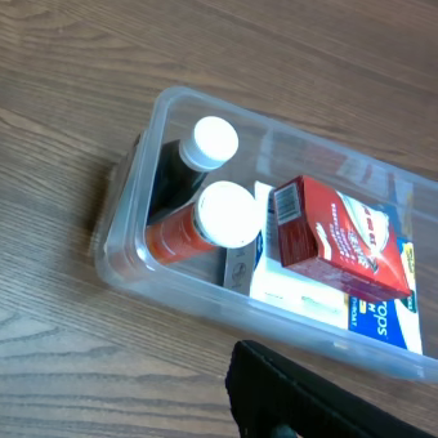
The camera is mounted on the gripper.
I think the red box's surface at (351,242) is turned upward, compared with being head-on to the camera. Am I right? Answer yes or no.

yes

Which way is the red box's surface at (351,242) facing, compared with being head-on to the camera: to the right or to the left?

to the right

